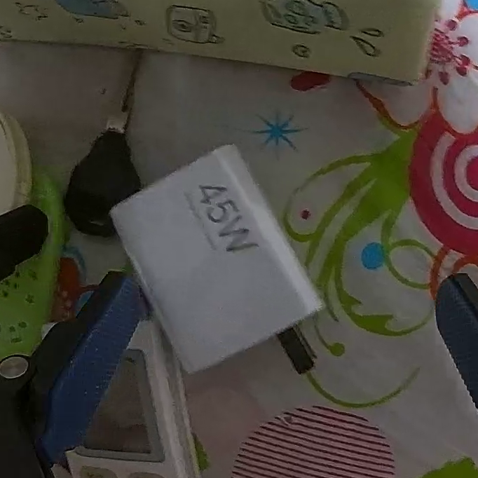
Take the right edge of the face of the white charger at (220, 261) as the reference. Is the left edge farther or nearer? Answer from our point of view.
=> Farther.
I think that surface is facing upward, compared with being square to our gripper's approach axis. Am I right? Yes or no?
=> Yes.
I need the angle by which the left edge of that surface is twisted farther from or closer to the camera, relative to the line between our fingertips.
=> Farther by 6°.
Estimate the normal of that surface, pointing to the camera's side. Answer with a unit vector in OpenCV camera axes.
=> [-0.20, -0.03, -0.98]
